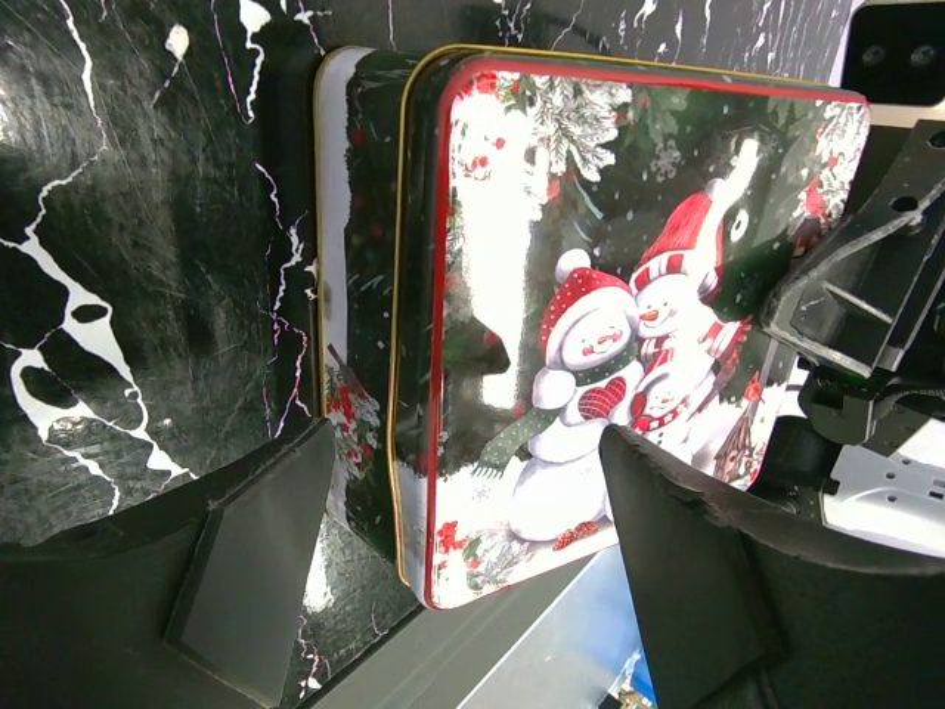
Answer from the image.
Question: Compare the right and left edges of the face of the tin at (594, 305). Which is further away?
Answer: right

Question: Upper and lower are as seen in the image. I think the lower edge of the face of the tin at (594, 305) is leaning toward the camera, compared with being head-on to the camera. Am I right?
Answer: no

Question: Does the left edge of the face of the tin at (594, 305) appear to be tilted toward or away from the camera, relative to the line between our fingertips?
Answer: toward

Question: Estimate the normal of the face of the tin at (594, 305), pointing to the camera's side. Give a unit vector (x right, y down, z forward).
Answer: (0.49, 0.40, -0.77)

